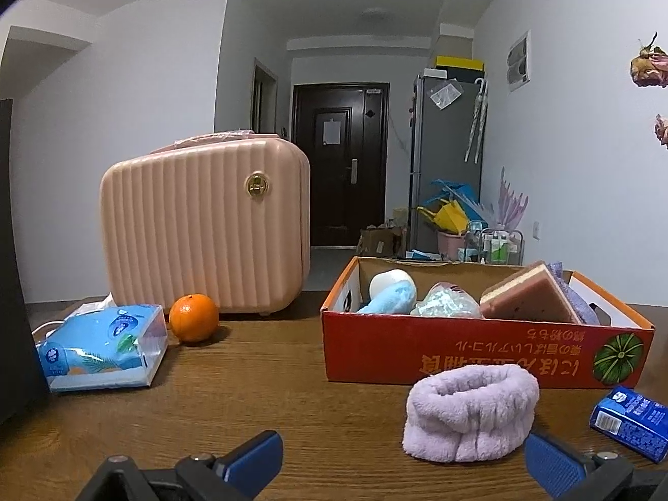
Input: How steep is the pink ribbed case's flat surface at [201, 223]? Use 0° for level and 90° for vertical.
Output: 89°
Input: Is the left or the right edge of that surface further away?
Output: Left
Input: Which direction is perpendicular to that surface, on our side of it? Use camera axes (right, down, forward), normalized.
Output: x=-0.07, y=0.19, z=-0.98
